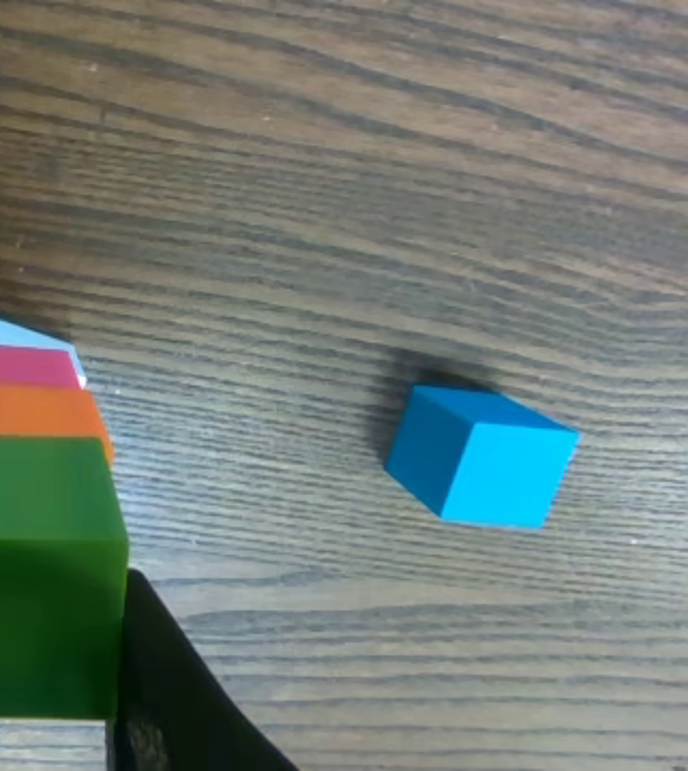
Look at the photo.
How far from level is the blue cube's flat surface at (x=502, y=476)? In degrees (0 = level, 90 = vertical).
2°
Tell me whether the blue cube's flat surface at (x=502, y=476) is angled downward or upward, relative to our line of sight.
down
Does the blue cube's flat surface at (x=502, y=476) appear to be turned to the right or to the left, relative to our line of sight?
right
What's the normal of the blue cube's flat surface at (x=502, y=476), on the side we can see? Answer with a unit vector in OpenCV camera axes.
(0.42, 0.31, -0.86)
